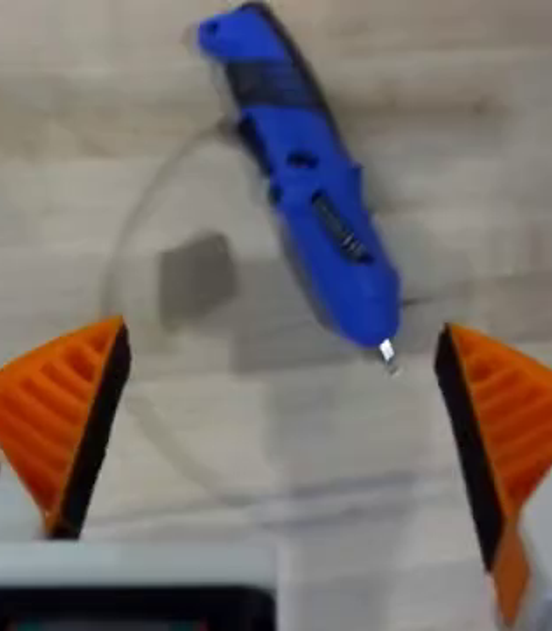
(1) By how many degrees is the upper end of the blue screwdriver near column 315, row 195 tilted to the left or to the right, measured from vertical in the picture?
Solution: 21 deg left
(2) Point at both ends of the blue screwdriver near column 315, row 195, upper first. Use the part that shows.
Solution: column 240, row 3 and column 385, row 374
